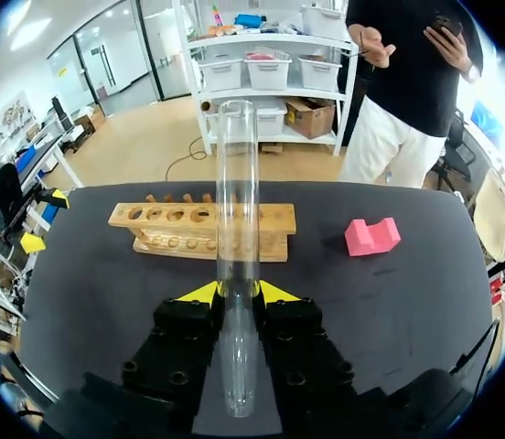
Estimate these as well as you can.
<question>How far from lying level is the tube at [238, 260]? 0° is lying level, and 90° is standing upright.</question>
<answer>28 deg</answer>
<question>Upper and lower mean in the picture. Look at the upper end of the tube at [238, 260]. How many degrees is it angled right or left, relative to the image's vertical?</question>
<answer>left by 1 deg</answer>
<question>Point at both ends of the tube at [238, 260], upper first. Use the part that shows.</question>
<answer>[238, 100] and [241, 416]</answer>
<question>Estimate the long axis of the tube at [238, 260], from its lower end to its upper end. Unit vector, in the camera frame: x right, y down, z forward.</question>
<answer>[-0.01, -0.99, 0.11]</answer>
